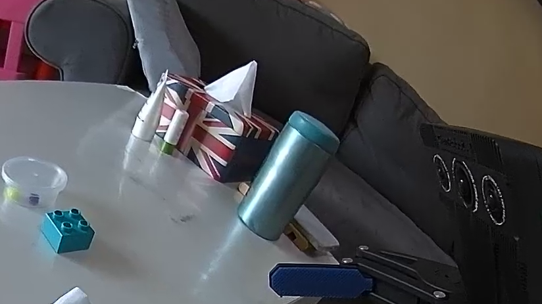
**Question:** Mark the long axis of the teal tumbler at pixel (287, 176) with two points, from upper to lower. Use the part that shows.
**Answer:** (319, 121) and (252, 231)

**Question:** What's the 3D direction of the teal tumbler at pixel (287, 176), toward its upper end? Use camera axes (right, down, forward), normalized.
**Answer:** [0.50, -0.83, -0.25]

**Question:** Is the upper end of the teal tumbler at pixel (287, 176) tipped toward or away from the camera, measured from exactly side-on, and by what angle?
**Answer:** 16 degrees toward

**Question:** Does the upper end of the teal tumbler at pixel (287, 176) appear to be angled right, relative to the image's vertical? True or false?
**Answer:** true

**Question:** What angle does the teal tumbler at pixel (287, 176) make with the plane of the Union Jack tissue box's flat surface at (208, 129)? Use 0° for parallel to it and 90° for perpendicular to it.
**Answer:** 0 degrees

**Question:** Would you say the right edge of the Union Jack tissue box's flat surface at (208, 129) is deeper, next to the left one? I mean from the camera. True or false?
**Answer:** false

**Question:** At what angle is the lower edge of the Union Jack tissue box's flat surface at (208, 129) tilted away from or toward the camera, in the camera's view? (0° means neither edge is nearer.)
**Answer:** 0 degrees

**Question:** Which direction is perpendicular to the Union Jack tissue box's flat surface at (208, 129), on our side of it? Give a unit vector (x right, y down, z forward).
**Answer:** [-0.42, 0.01, -0.91]

